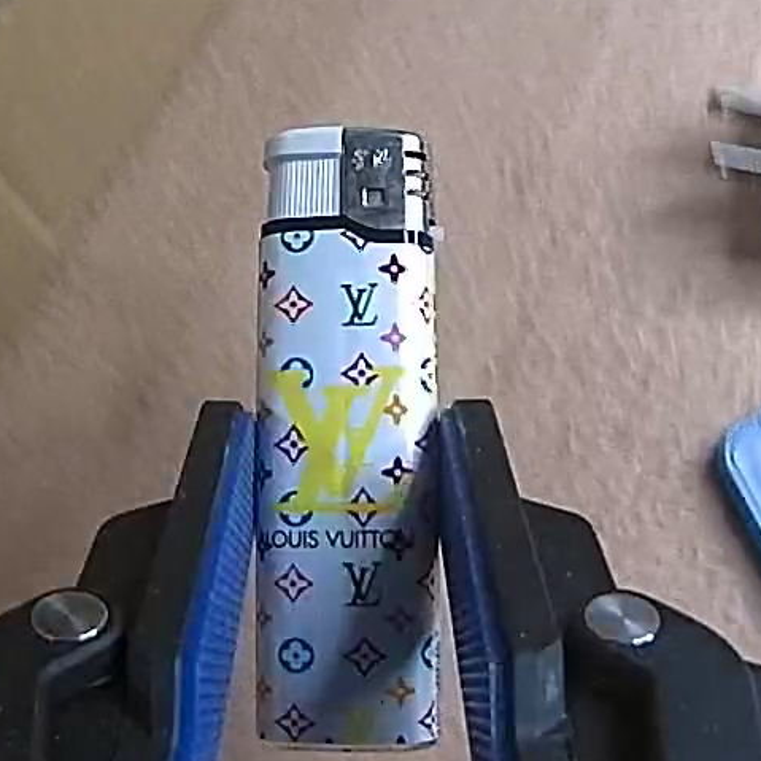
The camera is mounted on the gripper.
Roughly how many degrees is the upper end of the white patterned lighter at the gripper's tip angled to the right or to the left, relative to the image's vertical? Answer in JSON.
{"direction": "right", "degrees": 1}

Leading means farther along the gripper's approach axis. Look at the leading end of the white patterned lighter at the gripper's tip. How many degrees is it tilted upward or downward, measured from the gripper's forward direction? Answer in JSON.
{"direction": "up", "degrees": 55}

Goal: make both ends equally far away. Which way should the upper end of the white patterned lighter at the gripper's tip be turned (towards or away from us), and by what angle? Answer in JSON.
{"turn": "towards", "degrees": 5}

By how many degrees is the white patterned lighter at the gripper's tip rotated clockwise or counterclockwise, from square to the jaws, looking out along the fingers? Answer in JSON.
{"direction": "CW", "degrees": 1}

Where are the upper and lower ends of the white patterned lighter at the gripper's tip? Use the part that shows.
[354, 124] and [346, 752]

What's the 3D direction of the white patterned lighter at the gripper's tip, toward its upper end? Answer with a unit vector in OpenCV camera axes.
(0.01, -0.99, 0.14)

